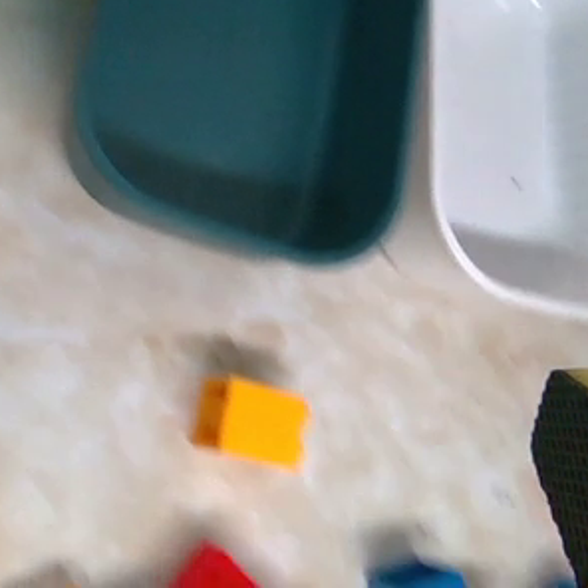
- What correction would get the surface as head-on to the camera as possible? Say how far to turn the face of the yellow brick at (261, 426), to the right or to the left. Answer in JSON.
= {"turn": "left", "degrees": 27}
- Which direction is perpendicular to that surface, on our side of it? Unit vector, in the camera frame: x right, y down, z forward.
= [0.48, -0.09, -0.87]
